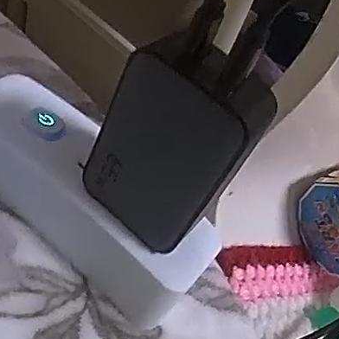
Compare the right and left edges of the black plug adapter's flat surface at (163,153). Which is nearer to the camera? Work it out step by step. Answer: Normal (right, down, forward): (-0.42, 0.42, -0.81)
Result: right
